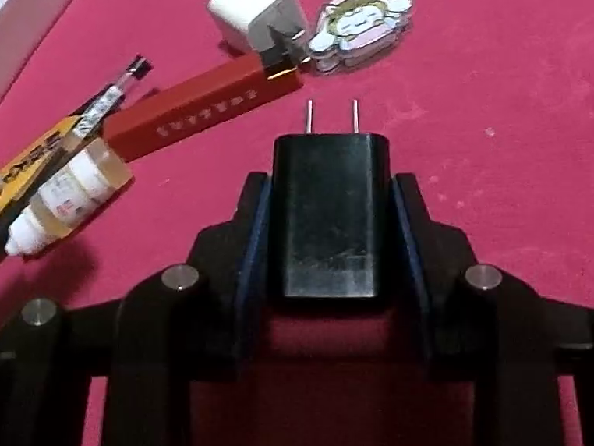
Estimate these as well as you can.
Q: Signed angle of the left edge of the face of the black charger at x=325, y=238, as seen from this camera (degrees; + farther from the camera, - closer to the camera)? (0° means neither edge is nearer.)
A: 3
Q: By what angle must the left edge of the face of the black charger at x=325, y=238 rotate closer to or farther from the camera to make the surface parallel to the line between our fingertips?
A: turn it 2° closer to the camera
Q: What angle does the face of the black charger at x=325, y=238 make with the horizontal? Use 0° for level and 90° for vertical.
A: 18°
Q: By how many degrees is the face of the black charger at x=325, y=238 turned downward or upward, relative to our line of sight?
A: 8° up
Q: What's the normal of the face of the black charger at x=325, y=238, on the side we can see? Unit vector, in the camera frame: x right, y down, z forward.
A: (-0.10, -0.18, -0.98)
